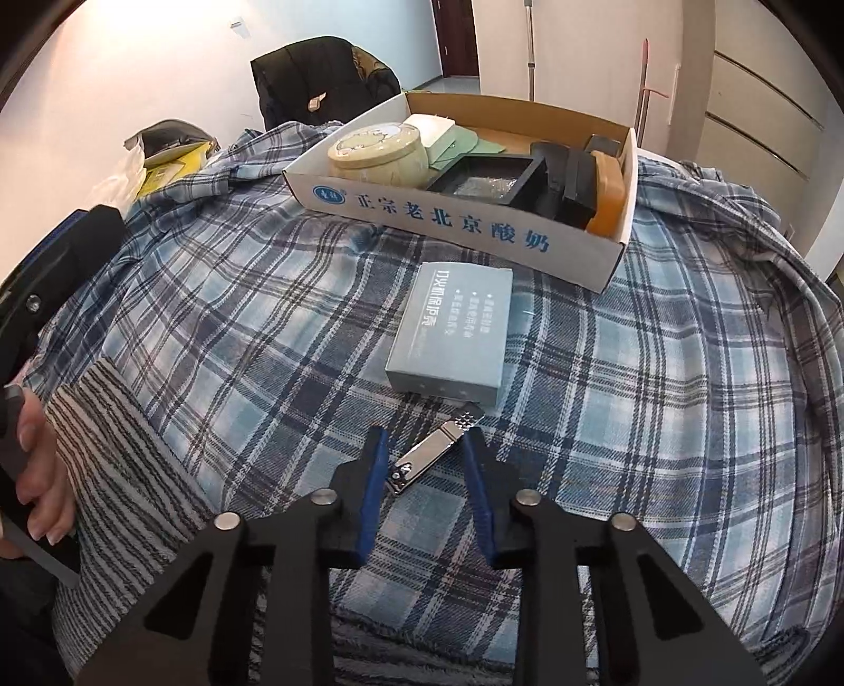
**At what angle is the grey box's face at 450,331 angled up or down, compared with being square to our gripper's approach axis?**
Up by 44 deg.

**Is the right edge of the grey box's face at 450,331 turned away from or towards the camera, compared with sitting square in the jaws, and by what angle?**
Towards by 8 deg.

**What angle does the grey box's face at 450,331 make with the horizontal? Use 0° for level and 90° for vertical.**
2 deg.

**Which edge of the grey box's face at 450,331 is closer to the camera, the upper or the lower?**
Lower.

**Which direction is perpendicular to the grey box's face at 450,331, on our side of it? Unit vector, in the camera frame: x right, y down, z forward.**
(-0.13, -0.51, -0.85)

